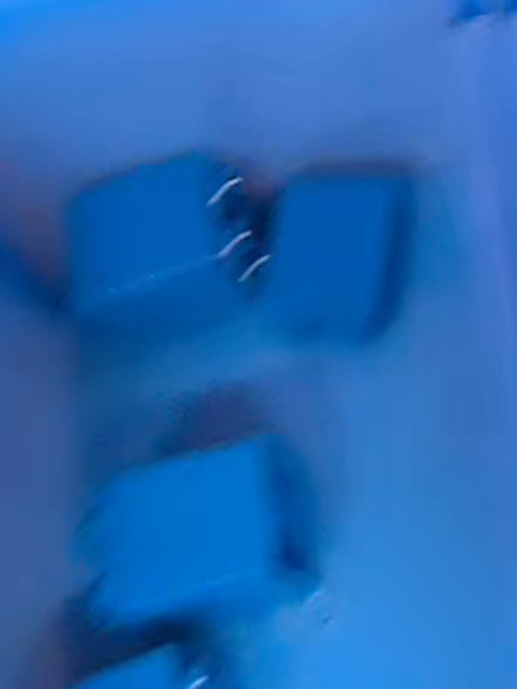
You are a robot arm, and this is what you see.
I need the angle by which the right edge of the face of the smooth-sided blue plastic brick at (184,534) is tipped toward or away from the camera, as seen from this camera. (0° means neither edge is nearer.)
22 degrees toward.
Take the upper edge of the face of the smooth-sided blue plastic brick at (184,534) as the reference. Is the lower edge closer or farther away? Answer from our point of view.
Closer.
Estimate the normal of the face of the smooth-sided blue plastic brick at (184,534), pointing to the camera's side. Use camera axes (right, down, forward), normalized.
x=-0.33, y=-0.29, z=-0.90
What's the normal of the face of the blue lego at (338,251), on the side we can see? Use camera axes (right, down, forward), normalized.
x=-0.31, y=-0.27, z=-0.91
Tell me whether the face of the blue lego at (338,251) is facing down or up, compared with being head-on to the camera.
Up.
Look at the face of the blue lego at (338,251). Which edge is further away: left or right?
Left.
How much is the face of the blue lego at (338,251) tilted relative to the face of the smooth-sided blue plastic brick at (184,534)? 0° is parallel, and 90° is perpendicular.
2 degrees.
